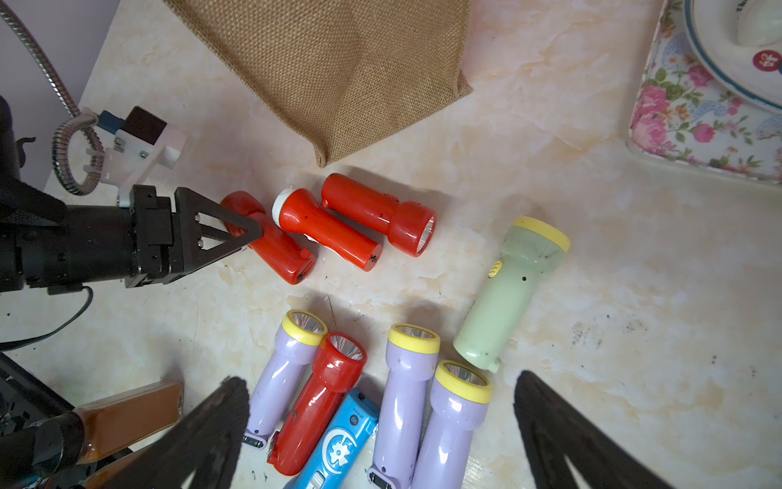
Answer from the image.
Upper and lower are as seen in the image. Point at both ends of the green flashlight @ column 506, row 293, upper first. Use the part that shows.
column 547, row 223 and column 467, row 360

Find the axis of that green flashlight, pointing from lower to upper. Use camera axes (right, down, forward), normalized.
[0.51, -0.86, -0.08]

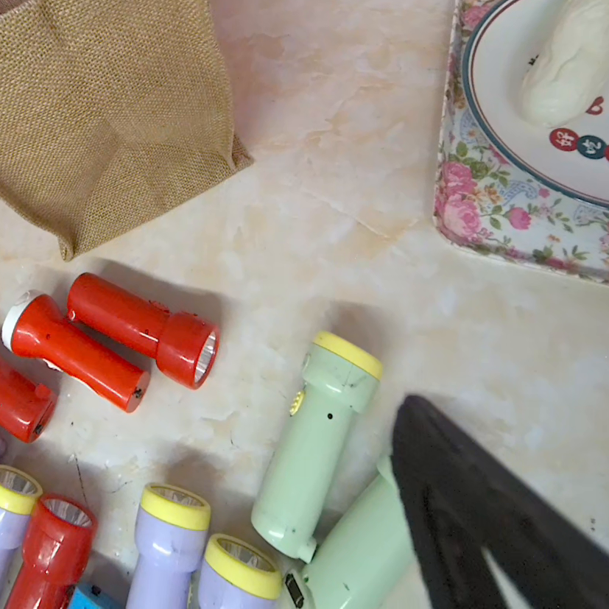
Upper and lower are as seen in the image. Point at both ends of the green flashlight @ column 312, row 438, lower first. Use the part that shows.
column 272, row 546 and column 349, row 341

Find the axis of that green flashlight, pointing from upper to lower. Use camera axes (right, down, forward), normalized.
[-0.42, 0.90, -0.10]

